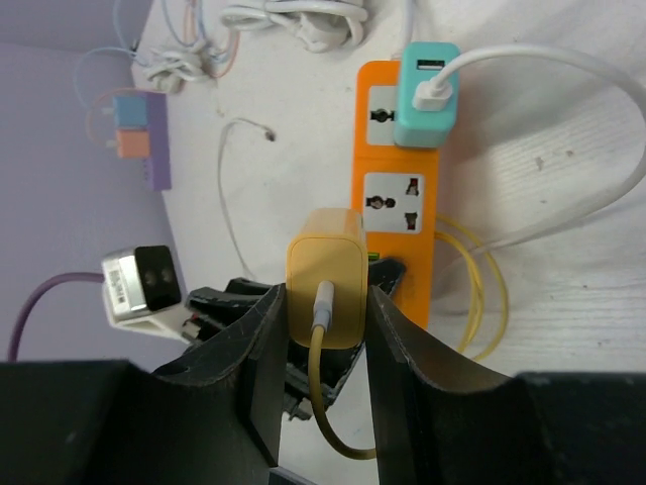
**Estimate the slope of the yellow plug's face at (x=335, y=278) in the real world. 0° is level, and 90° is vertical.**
46°

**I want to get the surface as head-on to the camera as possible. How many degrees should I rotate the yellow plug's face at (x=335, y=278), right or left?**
Turn it right by 4°

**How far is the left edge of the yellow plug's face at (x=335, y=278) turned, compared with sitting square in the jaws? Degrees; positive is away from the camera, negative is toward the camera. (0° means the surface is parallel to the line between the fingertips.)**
5

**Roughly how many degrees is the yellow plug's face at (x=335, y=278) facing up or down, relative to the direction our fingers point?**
Up by 36°

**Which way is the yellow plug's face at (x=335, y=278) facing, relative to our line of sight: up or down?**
Down

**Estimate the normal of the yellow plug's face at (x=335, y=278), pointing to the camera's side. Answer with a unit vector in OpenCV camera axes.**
[-0.10, 0.23, -0.97]

